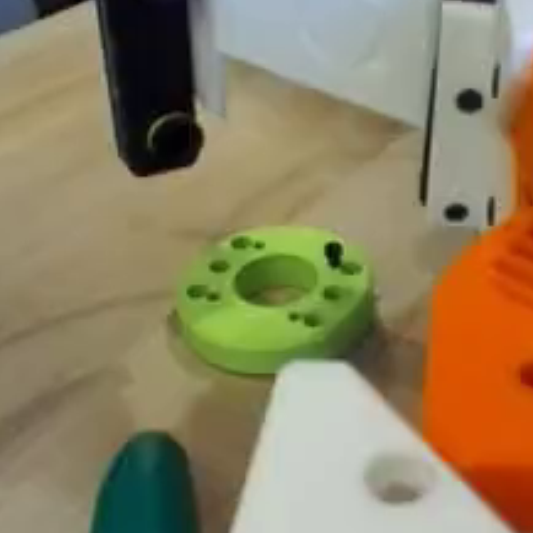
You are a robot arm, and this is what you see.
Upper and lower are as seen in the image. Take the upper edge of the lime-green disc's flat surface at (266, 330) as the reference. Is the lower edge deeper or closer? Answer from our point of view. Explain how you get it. Normal (right, down, forward): x=-0.12, y=-0.77, z=-0.63
Result: closer
